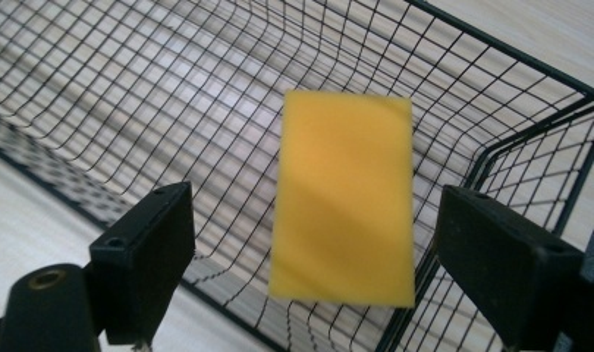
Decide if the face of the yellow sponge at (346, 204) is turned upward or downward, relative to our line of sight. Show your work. Normal (right, down, forward): [0.04, -0.24, -0.97]
Result: up
